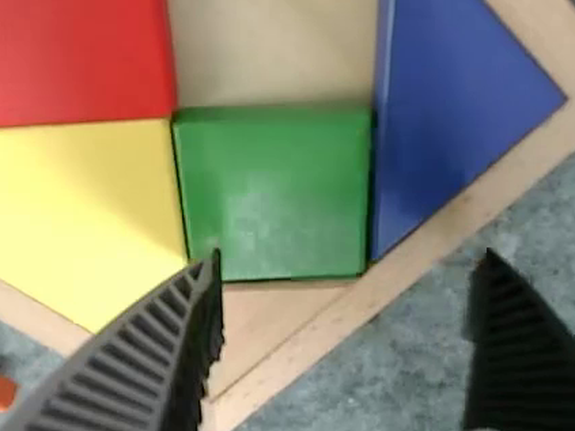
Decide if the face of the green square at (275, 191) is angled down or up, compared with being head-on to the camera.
down
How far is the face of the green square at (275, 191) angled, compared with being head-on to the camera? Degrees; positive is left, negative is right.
-1
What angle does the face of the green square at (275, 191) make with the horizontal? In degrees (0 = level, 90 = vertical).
1 degree
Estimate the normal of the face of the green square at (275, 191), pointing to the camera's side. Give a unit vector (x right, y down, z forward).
[0.04, 0.50, -0.86]
